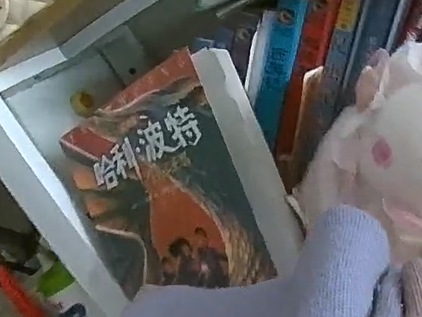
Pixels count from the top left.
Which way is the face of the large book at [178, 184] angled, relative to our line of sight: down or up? down
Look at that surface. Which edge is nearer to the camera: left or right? the right edge
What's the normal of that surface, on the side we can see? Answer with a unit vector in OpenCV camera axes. [-0.61, 0.20, -0.77]
